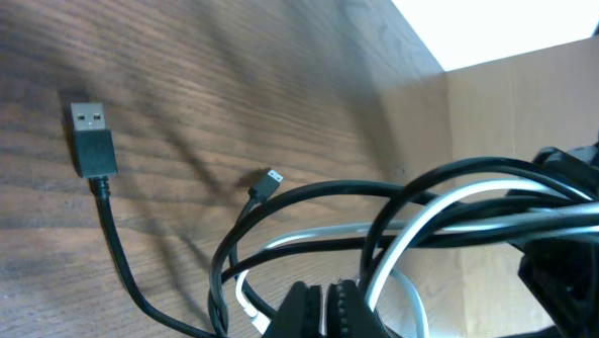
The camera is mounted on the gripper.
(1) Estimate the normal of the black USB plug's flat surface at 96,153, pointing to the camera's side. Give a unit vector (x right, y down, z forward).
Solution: x=0.71, y=-0.08, z=-0.70
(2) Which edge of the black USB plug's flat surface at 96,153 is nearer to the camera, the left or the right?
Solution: The left edge.
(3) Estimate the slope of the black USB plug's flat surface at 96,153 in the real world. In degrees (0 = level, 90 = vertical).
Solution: 9 degrees.
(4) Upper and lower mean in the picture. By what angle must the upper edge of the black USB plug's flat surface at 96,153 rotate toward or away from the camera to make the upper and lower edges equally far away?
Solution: Turn it toward the camera by 7 degrees.
